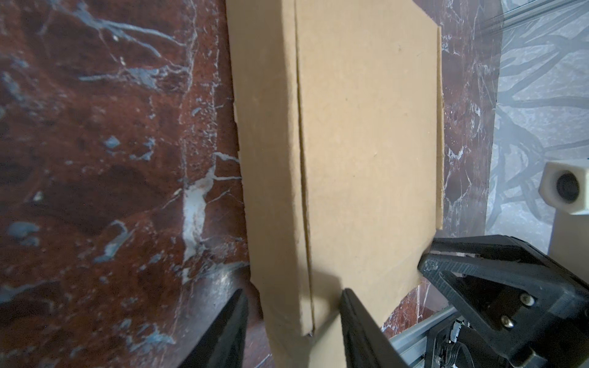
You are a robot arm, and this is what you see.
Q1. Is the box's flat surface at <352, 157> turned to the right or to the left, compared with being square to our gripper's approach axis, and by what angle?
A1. To the right by 40°.

